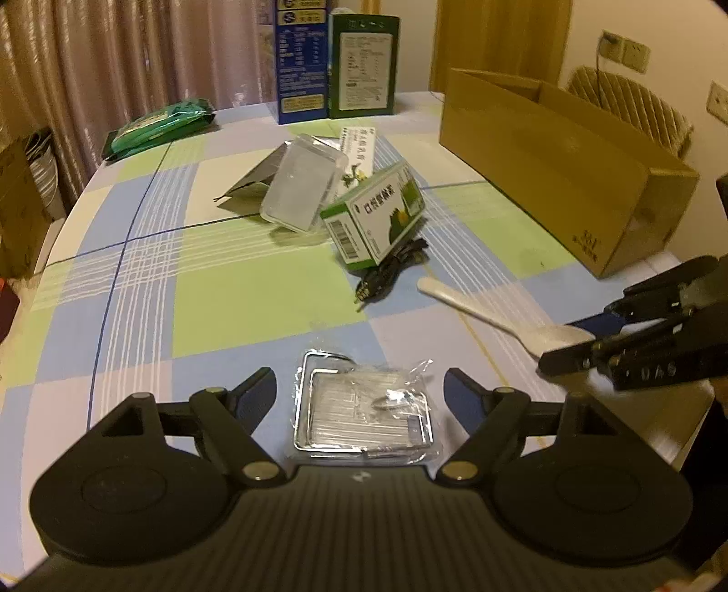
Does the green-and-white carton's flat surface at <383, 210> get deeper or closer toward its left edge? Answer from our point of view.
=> Closer.
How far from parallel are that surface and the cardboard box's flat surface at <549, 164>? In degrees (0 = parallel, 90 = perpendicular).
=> 55 deg.
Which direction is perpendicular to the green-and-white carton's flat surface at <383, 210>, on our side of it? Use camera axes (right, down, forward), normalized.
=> x=0.76, y=-0.09, z=-0.65
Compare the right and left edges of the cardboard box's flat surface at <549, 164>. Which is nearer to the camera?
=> The right edge.
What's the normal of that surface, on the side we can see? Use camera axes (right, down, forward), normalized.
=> x=-0.93, y=0.27, z=-0.24
